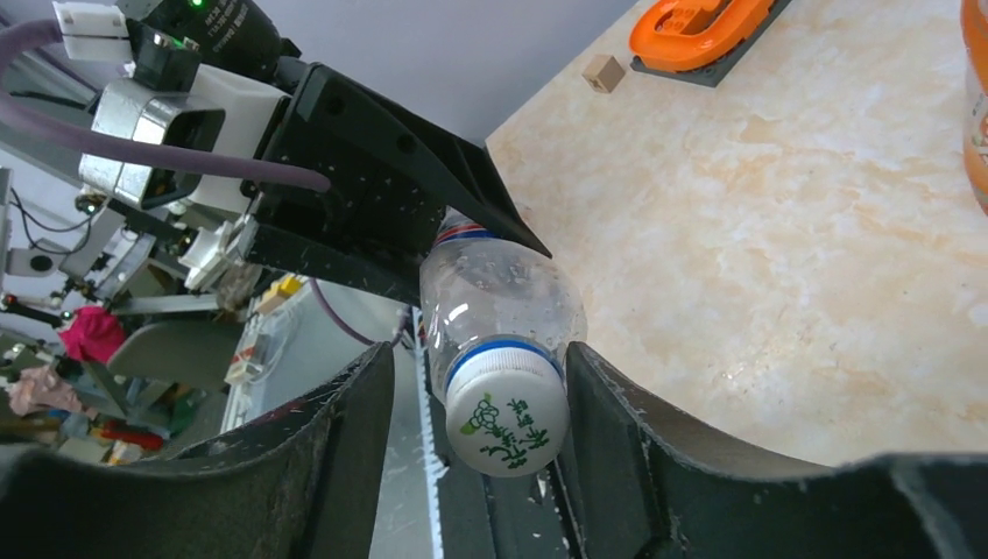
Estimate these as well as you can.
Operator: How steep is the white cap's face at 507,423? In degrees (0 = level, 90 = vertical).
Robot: 67 degrees
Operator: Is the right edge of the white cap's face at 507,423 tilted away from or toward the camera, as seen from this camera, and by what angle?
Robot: 4 degrees away
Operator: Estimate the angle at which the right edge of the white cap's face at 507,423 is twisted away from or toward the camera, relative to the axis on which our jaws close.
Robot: 1 degree away
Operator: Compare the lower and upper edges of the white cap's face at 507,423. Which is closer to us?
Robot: Upper
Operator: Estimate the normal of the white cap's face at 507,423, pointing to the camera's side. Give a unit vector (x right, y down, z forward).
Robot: (0.03, 0.33, -0.95)
